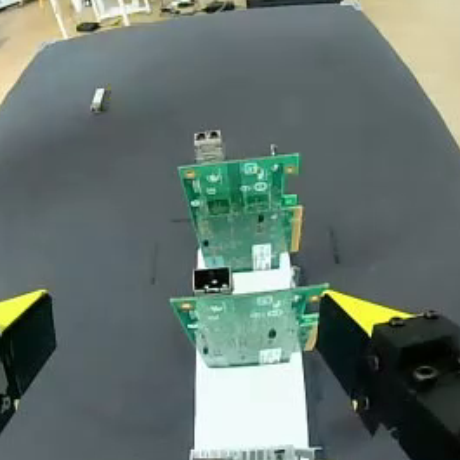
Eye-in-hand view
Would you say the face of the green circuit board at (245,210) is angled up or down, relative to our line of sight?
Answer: Down
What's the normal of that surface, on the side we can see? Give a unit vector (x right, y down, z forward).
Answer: [0.06, 0.81, -0.58]
